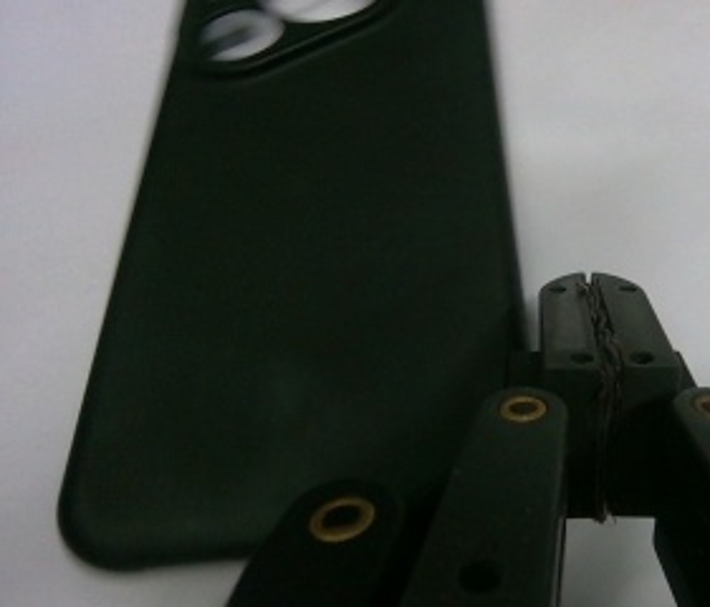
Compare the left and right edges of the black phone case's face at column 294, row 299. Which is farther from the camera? left
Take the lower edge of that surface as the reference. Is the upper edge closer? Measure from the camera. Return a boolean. false
